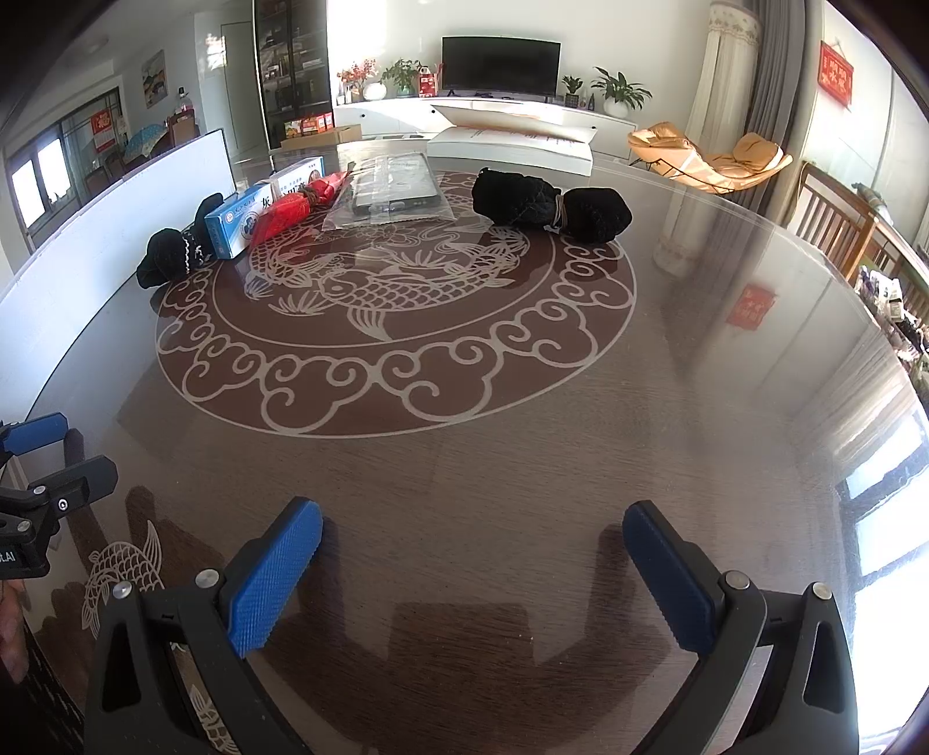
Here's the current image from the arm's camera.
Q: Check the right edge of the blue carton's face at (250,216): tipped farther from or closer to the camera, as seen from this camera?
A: farther
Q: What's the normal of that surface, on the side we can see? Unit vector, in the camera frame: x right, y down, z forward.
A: [0.97, 0.19, -0.13]
